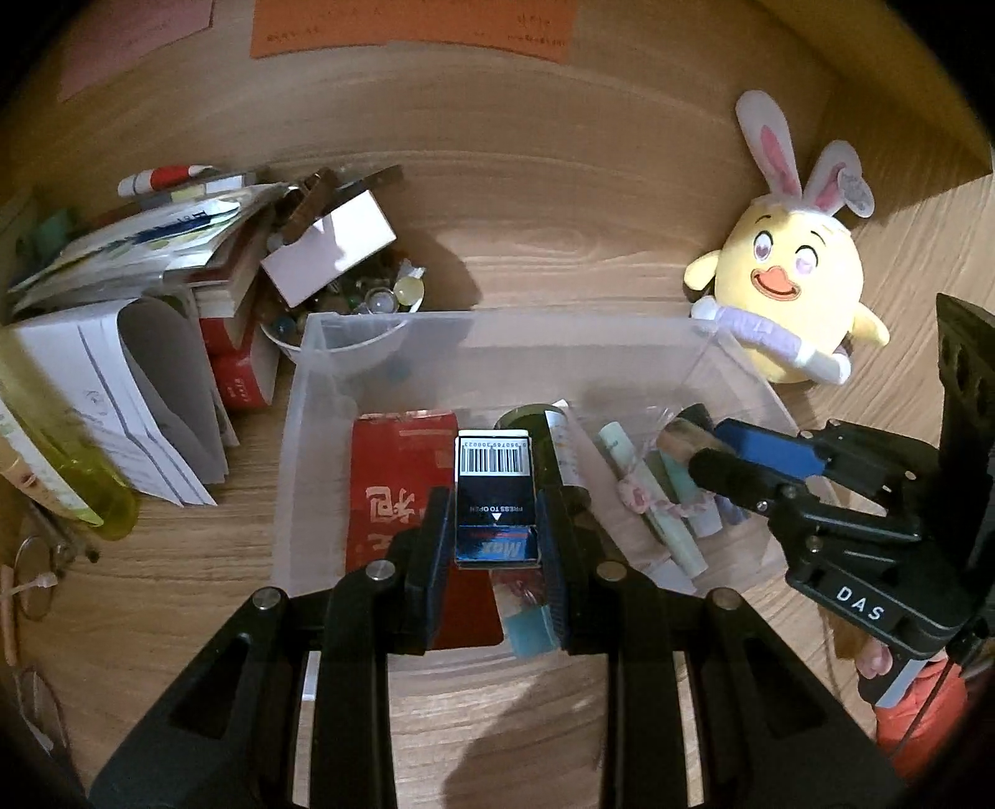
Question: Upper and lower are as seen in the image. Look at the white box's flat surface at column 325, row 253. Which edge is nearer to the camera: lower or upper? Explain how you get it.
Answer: Normal (right, down, forward): [0.35, 0.53, -0.78]
Result: upper

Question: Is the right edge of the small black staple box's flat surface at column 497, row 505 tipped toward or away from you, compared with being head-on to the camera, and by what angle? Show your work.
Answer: Normal (right, down, forward): [0.03, -0.53, -0.85]
Result: away by 2°

